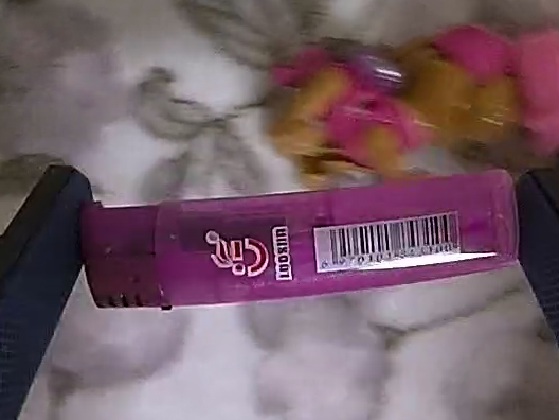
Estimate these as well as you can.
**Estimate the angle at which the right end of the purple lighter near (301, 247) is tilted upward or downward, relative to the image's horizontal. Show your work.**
Ends: right (517, 215); left (82, 260)
Result: Up by 6 degrees

